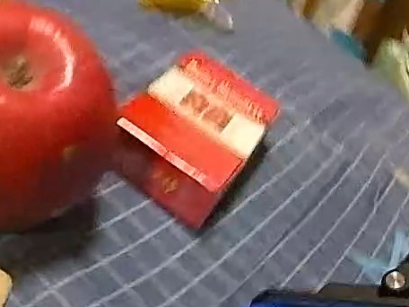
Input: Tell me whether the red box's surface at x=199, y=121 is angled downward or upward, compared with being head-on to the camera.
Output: upward
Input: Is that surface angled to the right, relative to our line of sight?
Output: yes
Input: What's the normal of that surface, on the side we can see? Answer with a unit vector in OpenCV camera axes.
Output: (0.40, -0.72, -0.57)
